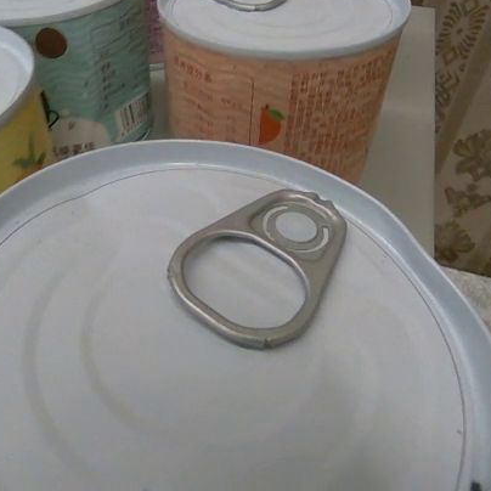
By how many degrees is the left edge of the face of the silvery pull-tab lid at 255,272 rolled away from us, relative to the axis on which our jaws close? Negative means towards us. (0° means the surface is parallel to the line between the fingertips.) 0
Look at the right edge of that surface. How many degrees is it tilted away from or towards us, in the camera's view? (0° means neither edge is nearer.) 8 degrees away from us
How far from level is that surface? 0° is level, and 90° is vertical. 2 degrees
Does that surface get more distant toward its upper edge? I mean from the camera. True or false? true
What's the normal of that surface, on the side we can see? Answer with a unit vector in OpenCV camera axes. (0.09, -0.66, -0.75)
